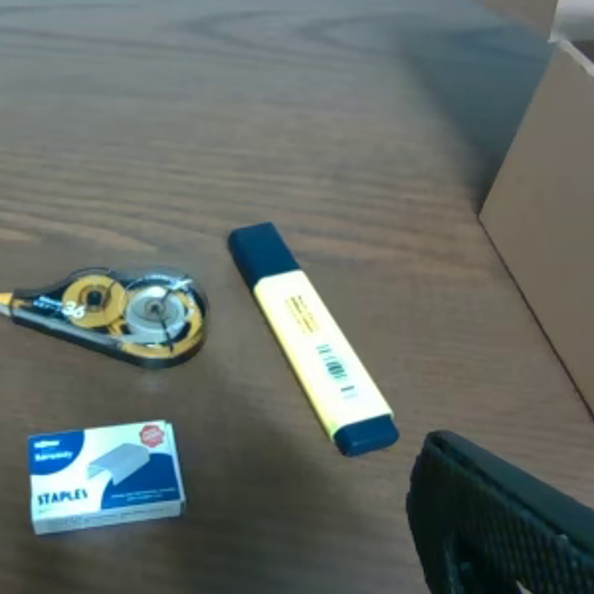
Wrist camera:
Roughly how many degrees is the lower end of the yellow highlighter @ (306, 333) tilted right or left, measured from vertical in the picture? 29° right
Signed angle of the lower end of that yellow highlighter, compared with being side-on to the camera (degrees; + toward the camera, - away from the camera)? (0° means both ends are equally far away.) 32
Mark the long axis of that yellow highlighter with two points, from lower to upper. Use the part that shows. (372, 453) and (245, 224)
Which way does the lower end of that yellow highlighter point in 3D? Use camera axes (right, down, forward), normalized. [0.40, 0.73, -0.55]
